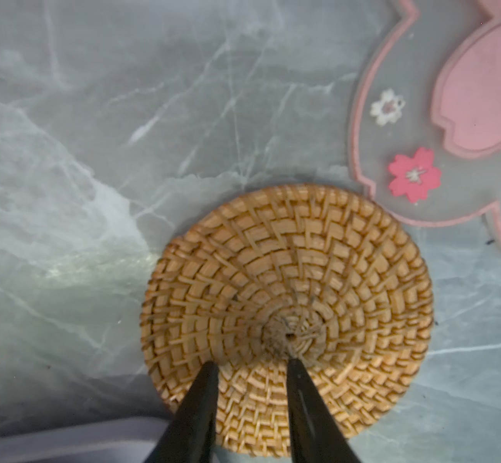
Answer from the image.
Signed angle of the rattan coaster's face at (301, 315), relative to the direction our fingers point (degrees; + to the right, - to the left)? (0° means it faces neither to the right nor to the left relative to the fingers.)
3
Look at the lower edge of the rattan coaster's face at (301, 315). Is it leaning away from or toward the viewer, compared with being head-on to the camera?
Away from the viewer.
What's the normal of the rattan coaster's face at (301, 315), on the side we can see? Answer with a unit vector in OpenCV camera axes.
(0.04, 0.21, -0.98)
